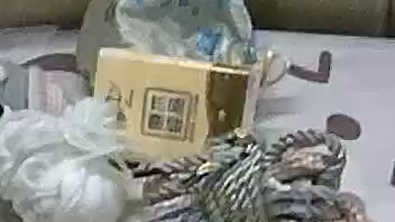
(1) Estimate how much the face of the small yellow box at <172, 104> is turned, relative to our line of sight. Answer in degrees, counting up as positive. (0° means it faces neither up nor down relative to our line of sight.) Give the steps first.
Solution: Normal (right, down, forward): [-0.26, -0.02, -0.96]
Result: 2
